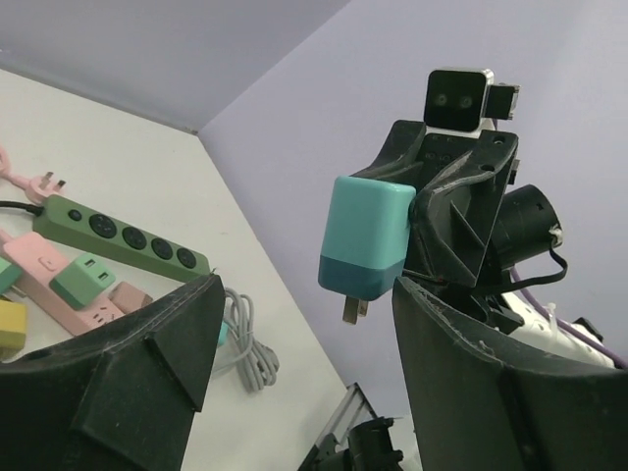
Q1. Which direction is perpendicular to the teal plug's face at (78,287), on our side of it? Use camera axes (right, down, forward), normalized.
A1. x=-0.06, y=0.36, z=-0.93

